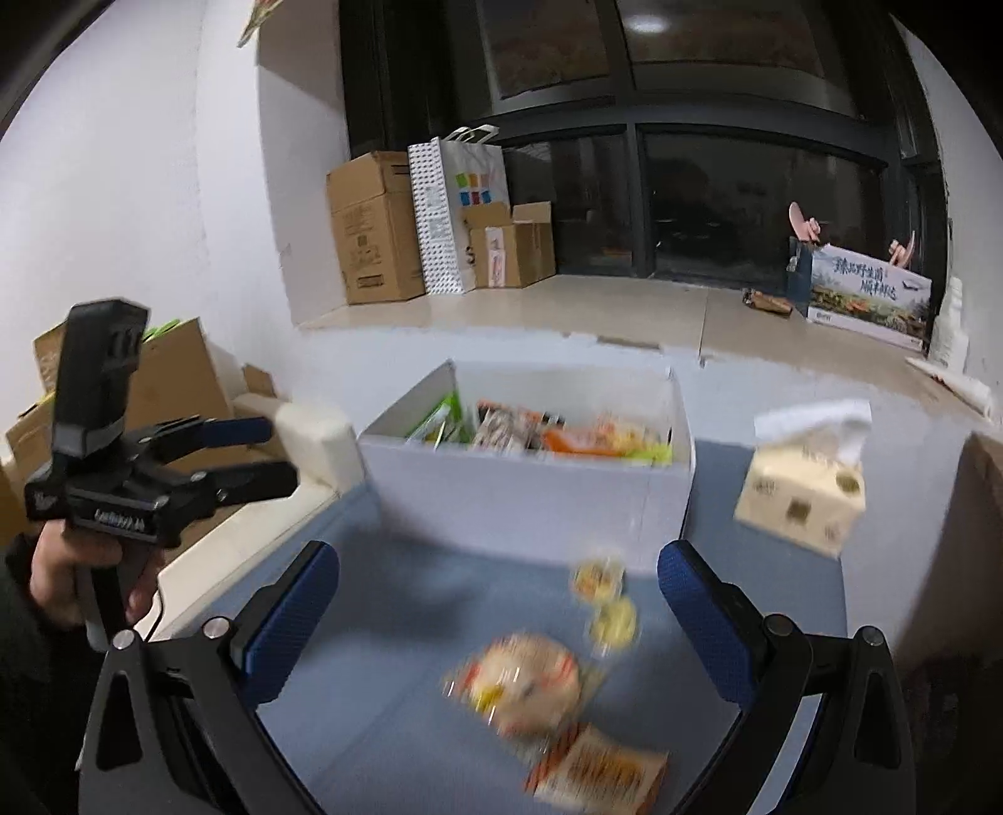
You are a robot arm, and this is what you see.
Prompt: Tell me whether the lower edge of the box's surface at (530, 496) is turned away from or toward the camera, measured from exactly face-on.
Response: Away from the camera.

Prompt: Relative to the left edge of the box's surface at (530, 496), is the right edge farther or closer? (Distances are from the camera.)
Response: Closer.

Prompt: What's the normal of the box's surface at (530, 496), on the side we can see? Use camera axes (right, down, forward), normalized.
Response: [-0.30, 0.46, -0.83]

